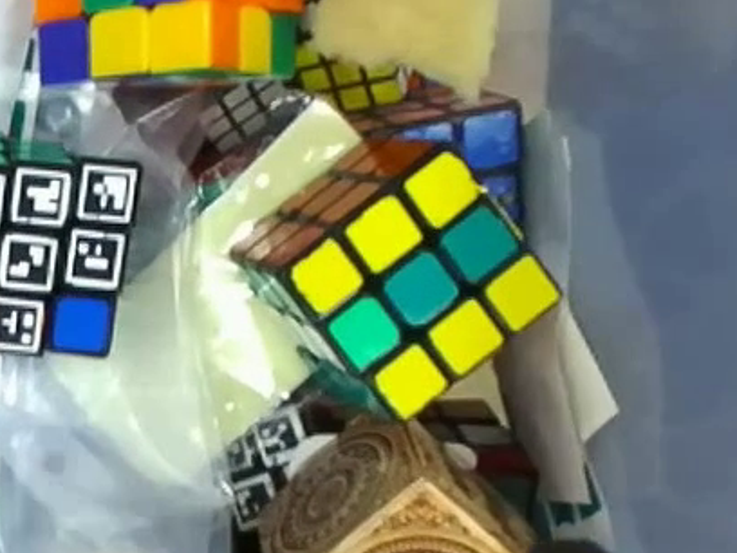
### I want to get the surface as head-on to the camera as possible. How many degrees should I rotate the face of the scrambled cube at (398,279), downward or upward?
turn it upward by 7 degrees

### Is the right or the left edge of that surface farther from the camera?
the right edge

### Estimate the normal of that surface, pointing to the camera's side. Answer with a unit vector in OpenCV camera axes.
(0.33, 0.12, -0.94)

